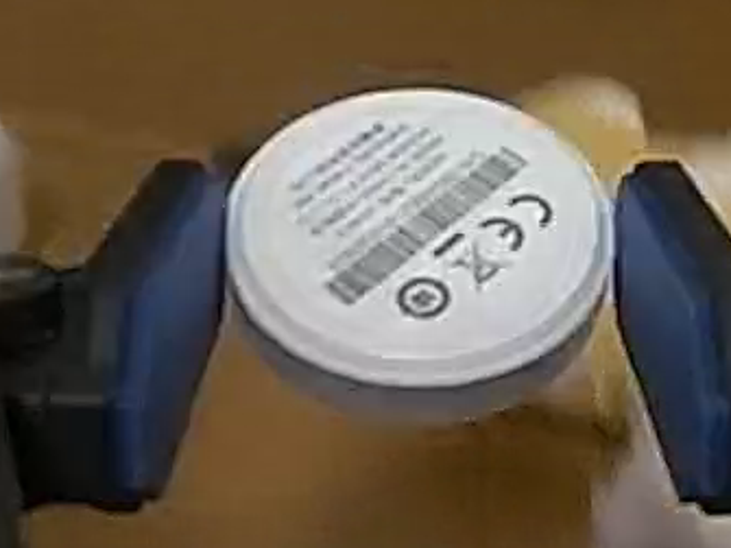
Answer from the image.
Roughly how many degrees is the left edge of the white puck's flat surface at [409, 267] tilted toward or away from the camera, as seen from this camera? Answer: 4 degrees away.
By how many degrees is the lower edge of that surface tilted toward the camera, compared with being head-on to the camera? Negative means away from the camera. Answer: 39
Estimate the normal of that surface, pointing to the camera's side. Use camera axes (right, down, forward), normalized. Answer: x=-0.07, y=-0.63, z=-0.78
